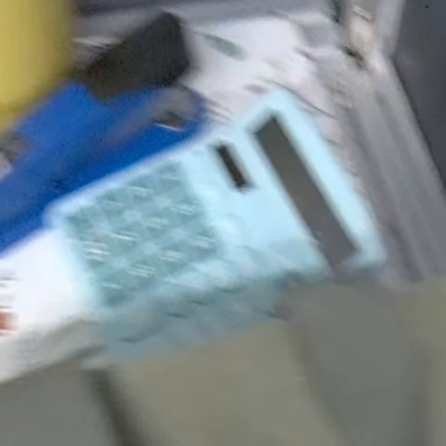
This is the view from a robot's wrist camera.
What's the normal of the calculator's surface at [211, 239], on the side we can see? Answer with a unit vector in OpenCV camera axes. (-0.20, -0.54, -0.82)
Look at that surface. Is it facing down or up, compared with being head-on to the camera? Up.
